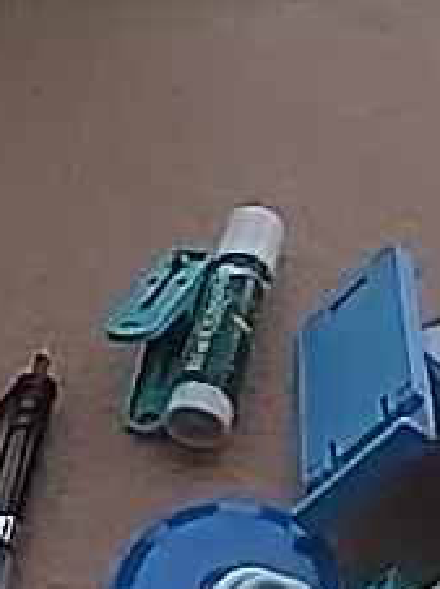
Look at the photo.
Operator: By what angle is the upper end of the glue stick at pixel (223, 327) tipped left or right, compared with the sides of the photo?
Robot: 16° right
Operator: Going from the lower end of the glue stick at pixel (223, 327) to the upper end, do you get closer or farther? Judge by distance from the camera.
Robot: Farther
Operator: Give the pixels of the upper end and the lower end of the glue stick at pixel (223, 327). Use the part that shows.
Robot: (258, 206) and (188, 448)
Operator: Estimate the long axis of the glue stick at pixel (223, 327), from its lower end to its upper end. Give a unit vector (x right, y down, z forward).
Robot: (0.21, -0.70, 0.68)
